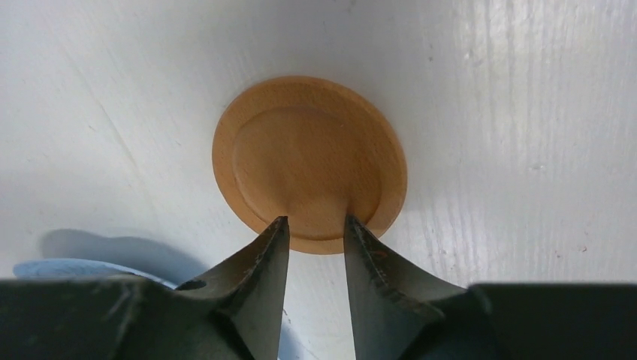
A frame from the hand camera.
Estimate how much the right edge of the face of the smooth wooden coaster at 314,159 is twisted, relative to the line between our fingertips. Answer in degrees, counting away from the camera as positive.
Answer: -15
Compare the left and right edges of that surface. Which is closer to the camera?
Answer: Right
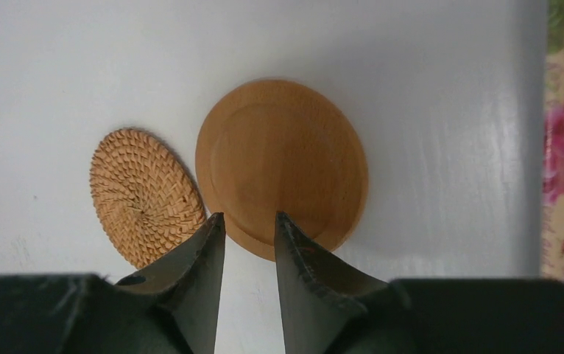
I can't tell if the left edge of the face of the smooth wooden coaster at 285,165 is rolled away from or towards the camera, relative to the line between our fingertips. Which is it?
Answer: Away
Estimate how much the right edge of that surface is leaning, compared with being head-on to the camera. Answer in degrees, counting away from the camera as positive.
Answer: -25
